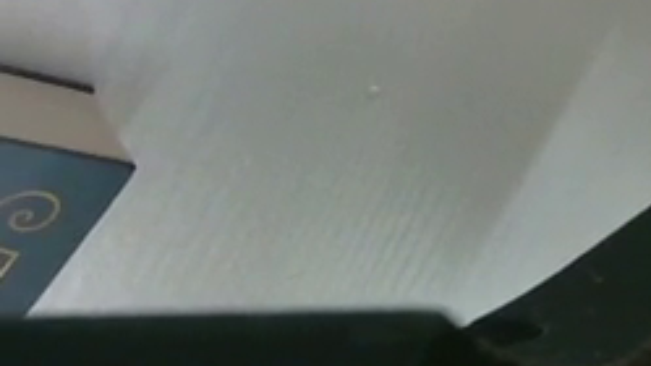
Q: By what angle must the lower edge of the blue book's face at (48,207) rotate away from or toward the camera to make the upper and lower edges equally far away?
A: Turn it toward the camera by 40 degrees.
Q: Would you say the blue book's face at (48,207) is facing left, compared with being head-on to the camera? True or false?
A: False.
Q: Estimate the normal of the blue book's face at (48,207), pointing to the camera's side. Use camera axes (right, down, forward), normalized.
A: [0.36, 0.62, -0.70]
